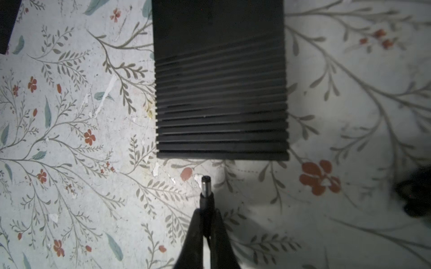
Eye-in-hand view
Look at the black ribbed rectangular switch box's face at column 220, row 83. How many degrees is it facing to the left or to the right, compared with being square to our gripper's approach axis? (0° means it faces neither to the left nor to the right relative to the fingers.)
22° left
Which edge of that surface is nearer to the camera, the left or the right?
Right
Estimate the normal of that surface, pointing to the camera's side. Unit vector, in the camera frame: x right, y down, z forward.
x=-0.29, y=0.04, z=-0.96
